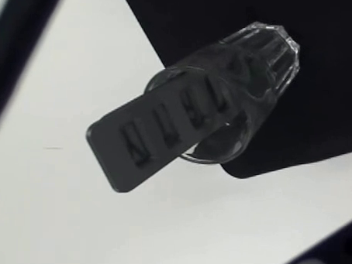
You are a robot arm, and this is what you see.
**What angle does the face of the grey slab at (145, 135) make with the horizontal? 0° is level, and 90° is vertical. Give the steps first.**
Normal (right, down, forward): x=0.63, y=-0.01, z=-0.77
Up: x=-0.49, y=0.49, z=-0.72
Result: 76 deg

